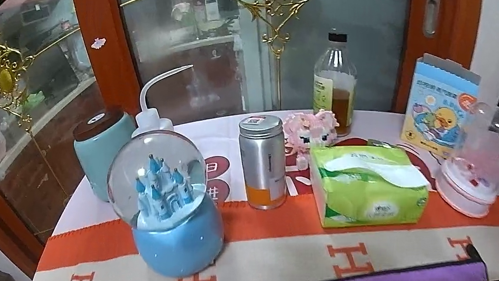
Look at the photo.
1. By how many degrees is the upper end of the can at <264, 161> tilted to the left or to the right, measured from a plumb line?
0°
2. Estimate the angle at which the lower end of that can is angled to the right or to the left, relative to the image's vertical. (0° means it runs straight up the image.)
5° right
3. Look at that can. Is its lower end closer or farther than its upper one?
farther
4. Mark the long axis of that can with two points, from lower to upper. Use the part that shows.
<267, 208> and <260, 114>
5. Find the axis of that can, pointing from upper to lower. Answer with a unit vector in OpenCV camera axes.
x=0.10, y=0.94, z=0.34
